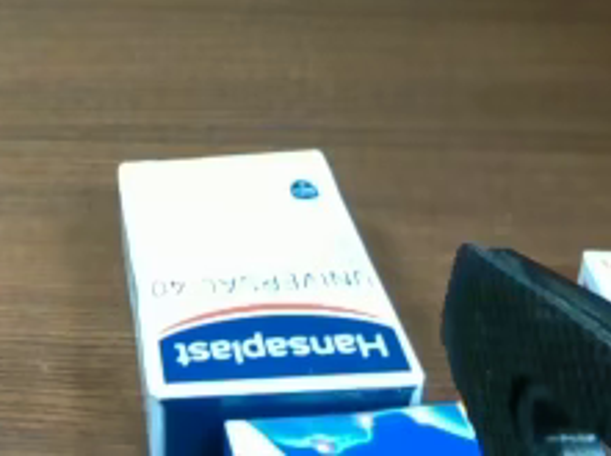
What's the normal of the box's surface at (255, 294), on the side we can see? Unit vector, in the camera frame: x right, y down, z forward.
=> (0.09, -0.74, -0.67)
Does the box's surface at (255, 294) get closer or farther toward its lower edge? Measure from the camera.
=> closer
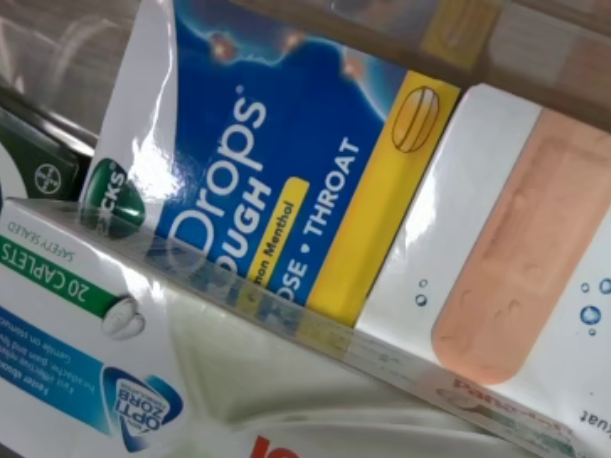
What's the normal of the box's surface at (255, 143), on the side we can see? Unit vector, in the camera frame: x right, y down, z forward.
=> (-0.31, -0.11, -0.95)
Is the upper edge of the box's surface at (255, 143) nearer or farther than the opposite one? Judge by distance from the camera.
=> farther
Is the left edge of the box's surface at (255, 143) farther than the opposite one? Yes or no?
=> yes
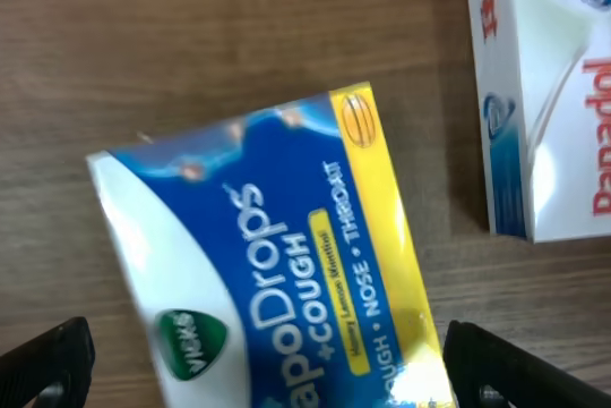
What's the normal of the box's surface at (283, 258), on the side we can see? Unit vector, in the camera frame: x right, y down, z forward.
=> (0.12, 0.00, -0.99)
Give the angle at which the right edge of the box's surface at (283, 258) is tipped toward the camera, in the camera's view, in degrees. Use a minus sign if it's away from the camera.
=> -3
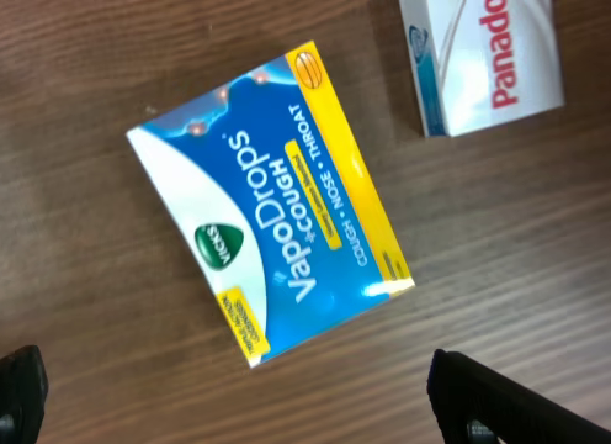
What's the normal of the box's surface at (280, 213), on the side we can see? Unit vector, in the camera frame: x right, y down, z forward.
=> (0.25, 0.16, -0.96)
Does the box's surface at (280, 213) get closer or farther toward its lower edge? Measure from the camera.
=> farther
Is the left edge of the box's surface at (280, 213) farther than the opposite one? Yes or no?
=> no
